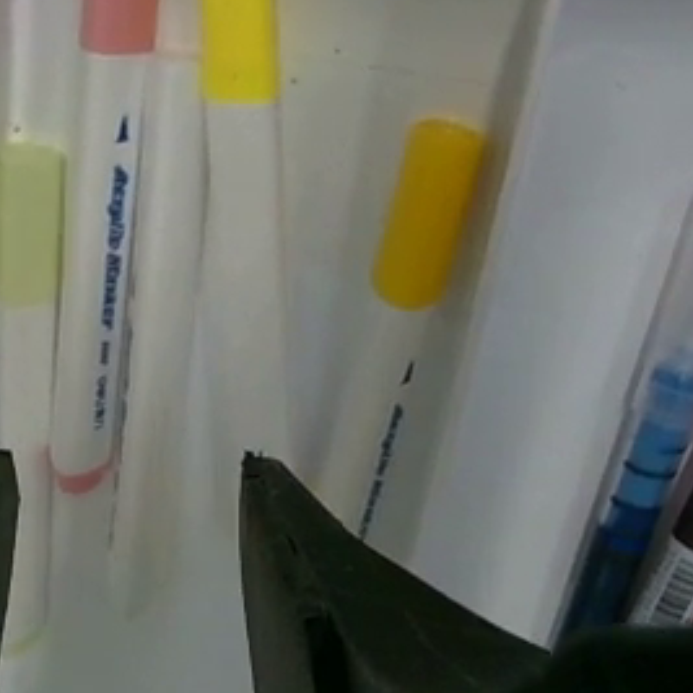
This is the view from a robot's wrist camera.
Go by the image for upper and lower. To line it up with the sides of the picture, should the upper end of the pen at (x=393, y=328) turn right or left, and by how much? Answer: turn it 16° left
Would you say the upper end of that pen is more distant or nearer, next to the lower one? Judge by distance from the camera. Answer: nearer
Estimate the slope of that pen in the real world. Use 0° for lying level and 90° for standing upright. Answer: 1°
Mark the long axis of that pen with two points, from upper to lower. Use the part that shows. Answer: (x=452, y=121) and (x=335, y=528)
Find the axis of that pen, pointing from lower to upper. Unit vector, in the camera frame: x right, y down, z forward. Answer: (0.23, -0.87, -0.44)
